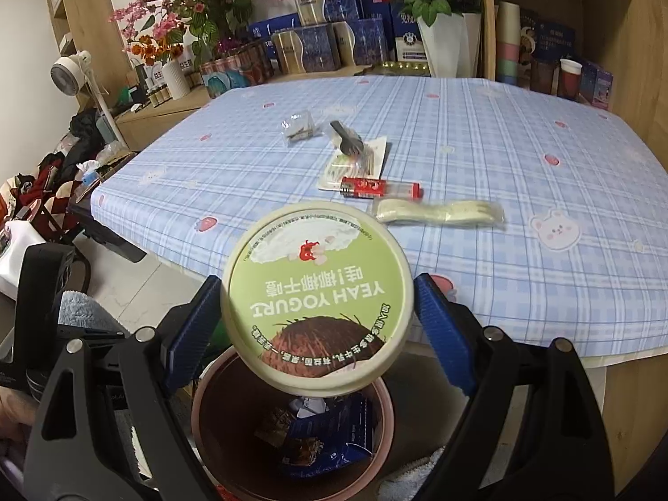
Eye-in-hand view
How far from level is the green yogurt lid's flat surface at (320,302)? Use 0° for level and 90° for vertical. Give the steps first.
Normal (right, down, forward): (-0.04, -0.37, -0.93)
Up: (-0.15, -0.62, -0.77)
Result: 18 deg
